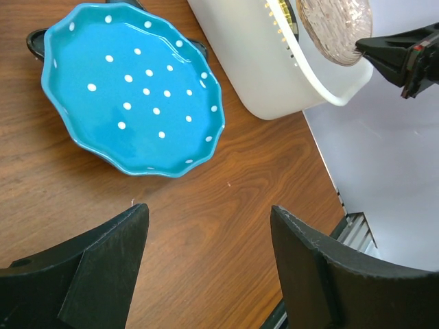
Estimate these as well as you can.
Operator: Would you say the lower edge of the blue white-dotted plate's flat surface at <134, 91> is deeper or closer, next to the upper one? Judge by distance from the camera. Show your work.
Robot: Normal (right, down, forward): [0.61, -0.25, -0.75]
Result: Closer
